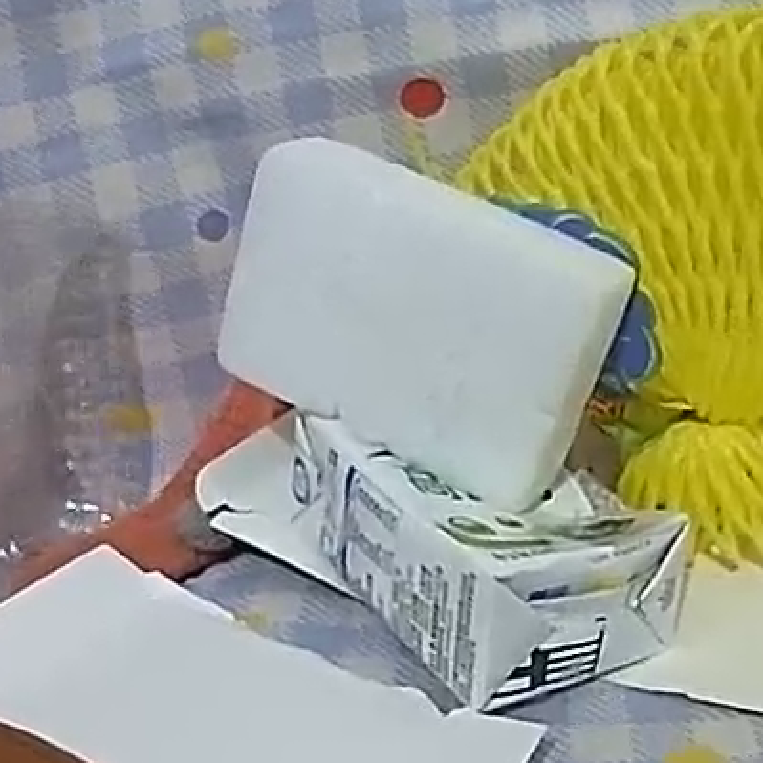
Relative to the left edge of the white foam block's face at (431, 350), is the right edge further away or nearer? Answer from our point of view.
nearer
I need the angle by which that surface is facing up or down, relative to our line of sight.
11° down
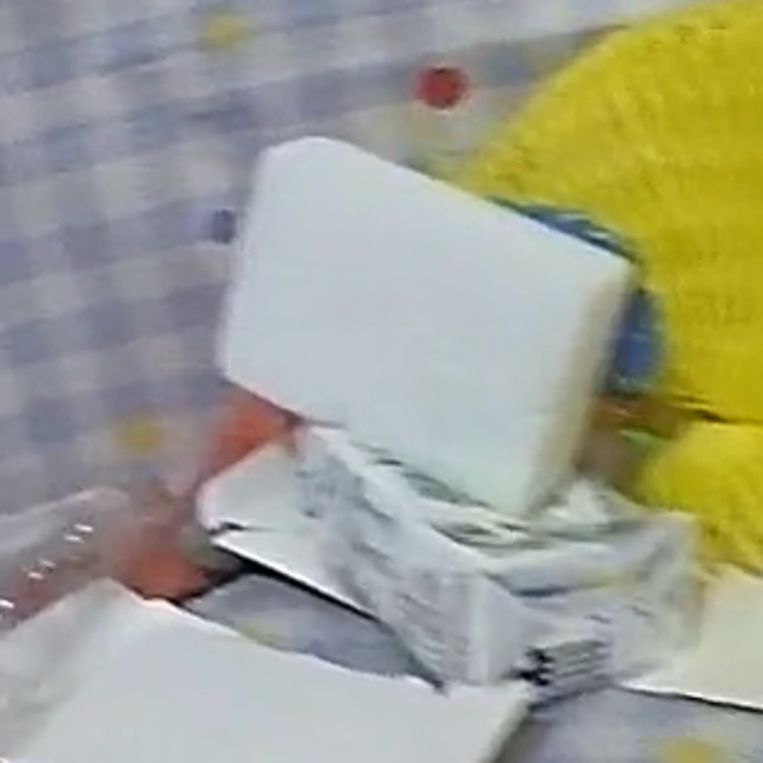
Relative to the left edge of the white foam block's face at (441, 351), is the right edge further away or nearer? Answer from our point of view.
nearer
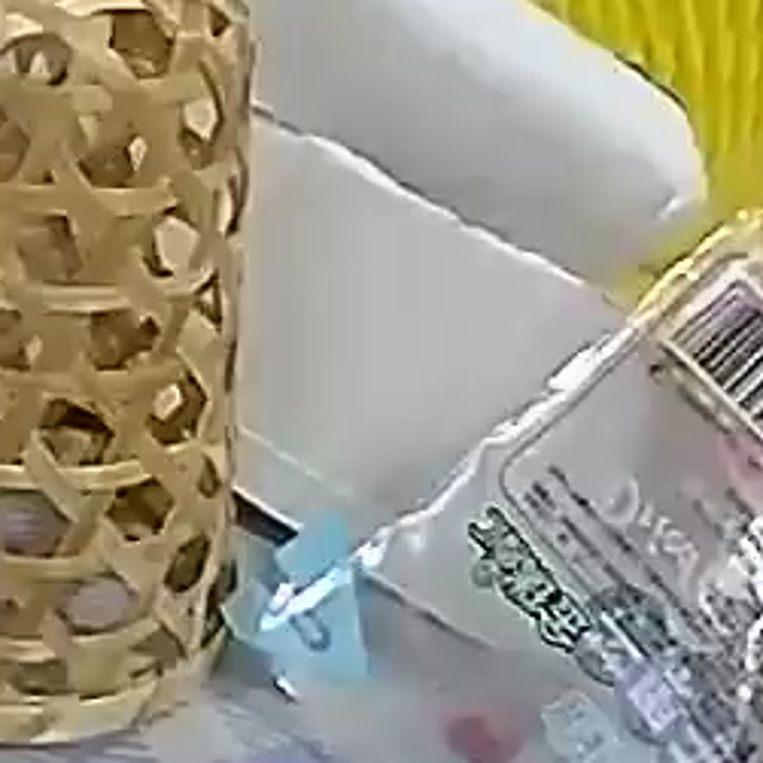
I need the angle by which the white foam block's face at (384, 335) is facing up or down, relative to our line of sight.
25° down
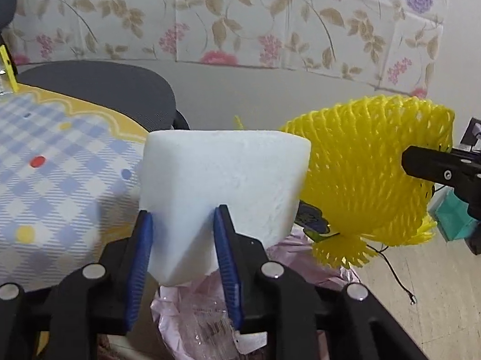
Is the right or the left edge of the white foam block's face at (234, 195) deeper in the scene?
the right edge
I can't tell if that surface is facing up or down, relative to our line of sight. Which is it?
down
